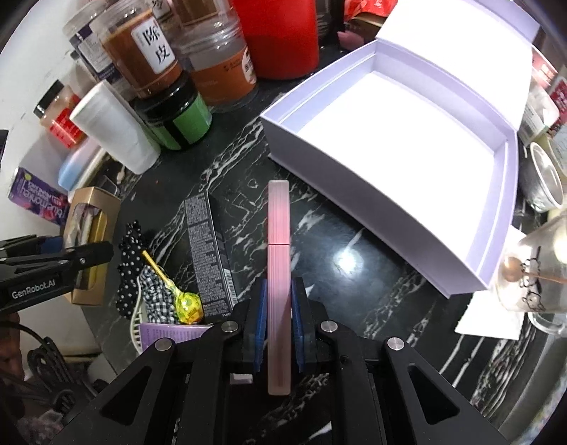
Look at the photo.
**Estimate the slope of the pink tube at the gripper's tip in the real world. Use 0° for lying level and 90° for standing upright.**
2°

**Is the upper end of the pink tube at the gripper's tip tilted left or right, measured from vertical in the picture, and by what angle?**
0°

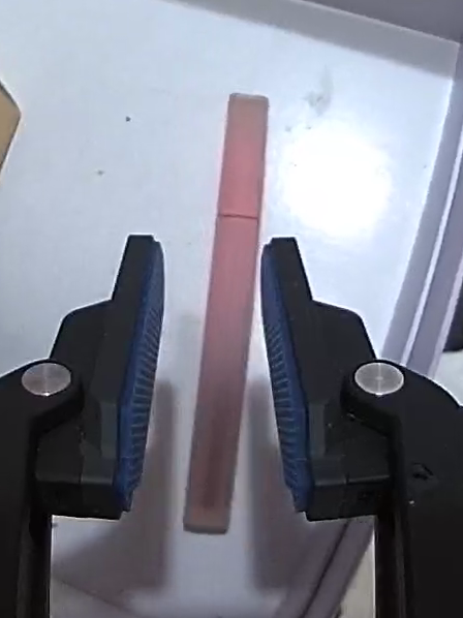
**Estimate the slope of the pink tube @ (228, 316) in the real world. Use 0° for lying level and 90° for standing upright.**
2°

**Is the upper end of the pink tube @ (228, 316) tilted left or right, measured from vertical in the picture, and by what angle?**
Right by 6°

